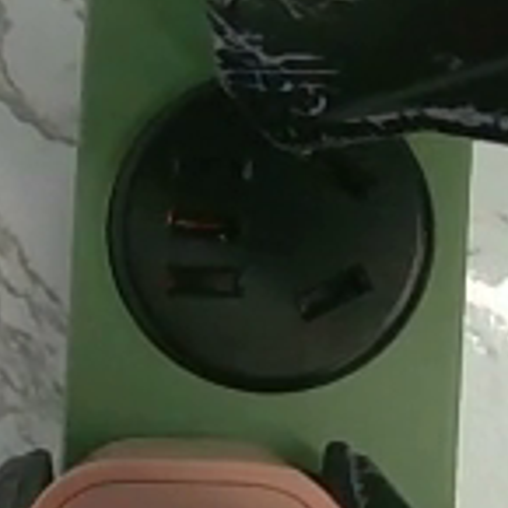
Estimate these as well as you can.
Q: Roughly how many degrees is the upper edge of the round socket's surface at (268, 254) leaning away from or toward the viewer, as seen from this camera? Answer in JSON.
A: {"direction": "away", "degrees": 6}
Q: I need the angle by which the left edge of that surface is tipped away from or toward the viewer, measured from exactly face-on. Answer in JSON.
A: {"direction": "toward", "degrees": 5}
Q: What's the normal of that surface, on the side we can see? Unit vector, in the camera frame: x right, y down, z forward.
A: x=0.08, y=-0.11, z=-0.99
